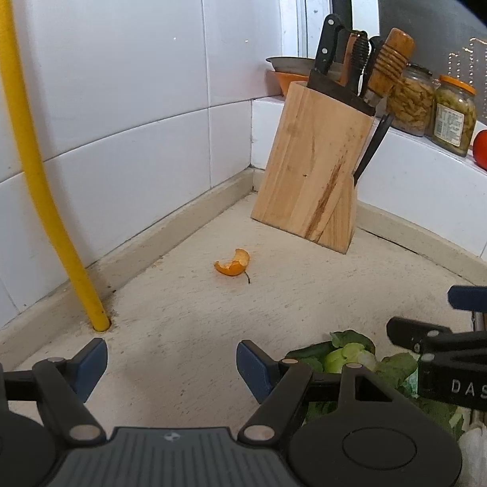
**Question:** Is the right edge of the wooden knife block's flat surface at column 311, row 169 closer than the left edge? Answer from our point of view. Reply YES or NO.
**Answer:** YES

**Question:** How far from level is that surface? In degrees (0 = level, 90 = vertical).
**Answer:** 89 degrees

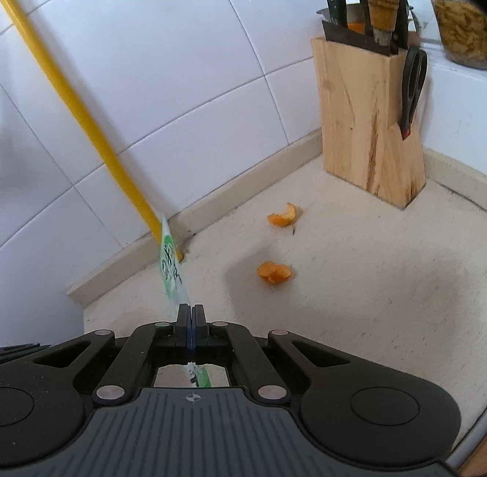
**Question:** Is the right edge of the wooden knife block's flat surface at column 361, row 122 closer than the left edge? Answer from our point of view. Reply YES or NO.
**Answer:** YES

